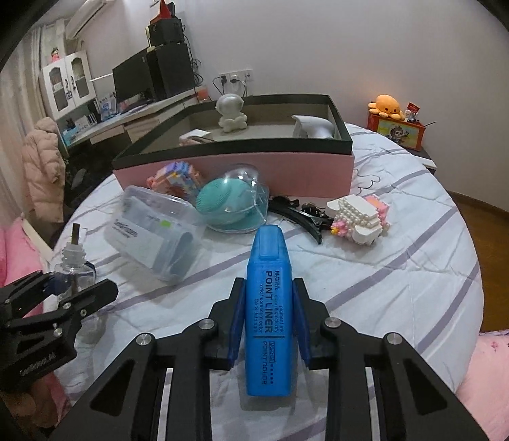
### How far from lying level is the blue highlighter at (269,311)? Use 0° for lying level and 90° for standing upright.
2 deg

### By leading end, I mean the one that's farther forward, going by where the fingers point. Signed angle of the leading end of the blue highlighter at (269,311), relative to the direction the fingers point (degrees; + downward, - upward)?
-35

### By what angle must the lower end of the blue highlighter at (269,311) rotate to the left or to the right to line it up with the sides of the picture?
turn it 1 deg left

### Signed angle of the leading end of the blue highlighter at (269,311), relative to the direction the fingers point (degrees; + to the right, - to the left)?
0

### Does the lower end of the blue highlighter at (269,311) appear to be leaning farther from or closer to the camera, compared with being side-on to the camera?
closer

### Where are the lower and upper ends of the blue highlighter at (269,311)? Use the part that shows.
(270,396) and (268,225)

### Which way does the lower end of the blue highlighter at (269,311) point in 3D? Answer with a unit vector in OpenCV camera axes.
[-0.03, 0.72, -0.69]

